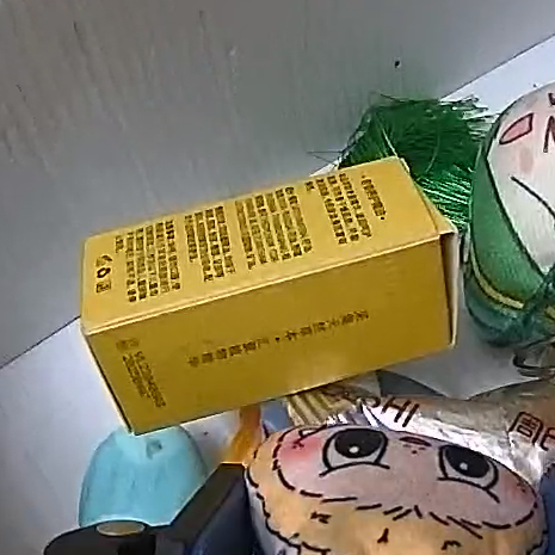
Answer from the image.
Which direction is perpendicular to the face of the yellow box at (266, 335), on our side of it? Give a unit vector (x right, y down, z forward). (0.16, 0.57, -0.80)
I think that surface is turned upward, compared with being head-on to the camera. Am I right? No
